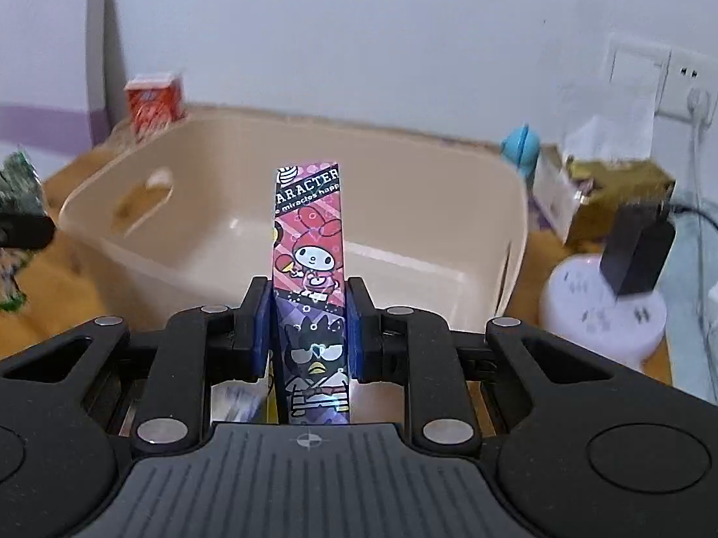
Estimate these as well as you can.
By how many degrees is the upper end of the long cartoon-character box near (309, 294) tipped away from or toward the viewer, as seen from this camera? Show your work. Ends: upper (306, 162); lower (312, 425)
Axis, lower to upper (right, down, forward): [-0.07, -0.93, 0.37]
Result: Away by 20°
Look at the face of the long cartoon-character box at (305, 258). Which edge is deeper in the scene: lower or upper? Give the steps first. Normal (right, down, forward): [-0.01, -0.40, -0.92]
Result: Upper
